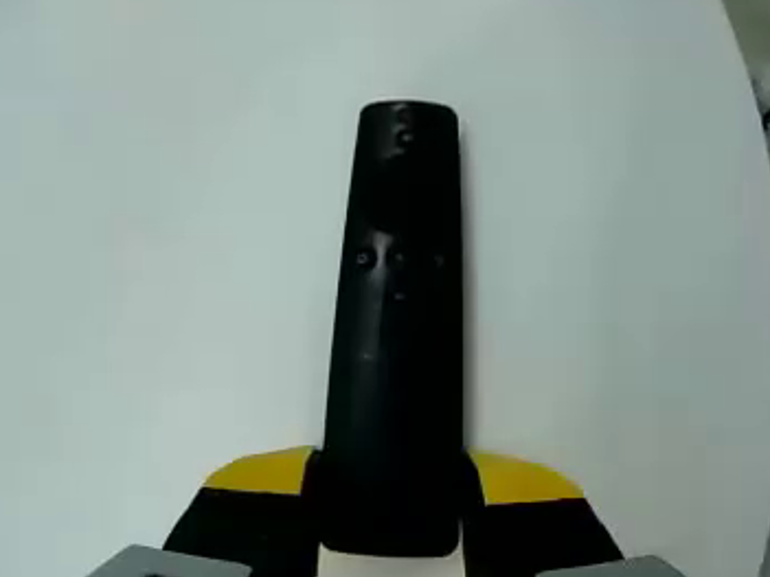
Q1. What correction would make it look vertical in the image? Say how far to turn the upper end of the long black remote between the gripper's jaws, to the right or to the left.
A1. turn it 2° left

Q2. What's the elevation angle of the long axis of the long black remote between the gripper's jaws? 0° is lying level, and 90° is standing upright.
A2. 3°

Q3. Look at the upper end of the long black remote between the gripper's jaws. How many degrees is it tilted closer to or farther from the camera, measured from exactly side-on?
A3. 17° farther

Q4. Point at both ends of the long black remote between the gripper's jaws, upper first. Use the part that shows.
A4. (x=406, y=101) and (x=386, y=556)

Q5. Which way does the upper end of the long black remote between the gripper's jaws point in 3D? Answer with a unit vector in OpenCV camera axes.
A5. (0.05, -0.95, 0.31)

